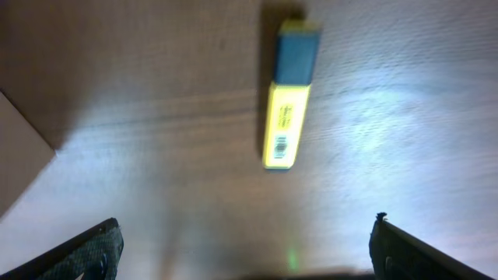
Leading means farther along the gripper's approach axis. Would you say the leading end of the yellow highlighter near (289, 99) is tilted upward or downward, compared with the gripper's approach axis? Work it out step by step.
Ends: lower (278, 170); upper (300, 20)
Axis, upper to lower (right, down, forward): x=-0.02, y=0.74, z=0.67
Fingers: x=0.00, y=-0.42, z=0.91
Result: Down.
